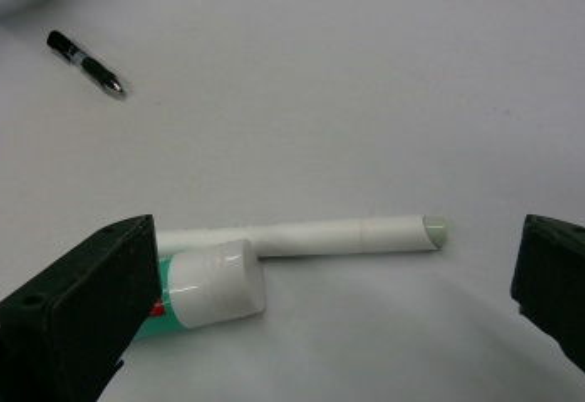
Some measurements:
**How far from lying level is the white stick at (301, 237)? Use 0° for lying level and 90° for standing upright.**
2°.

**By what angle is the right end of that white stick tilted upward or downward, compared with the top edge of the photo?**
Up by 1°.

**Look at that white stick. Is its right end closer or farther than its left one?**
Closer.

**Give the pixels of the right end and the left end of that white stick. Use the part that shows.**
(447, 236) and (156, 239)

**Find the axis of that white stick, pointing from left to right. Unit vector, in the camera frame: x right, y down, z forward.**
[0.98, -0.03, -0.20]

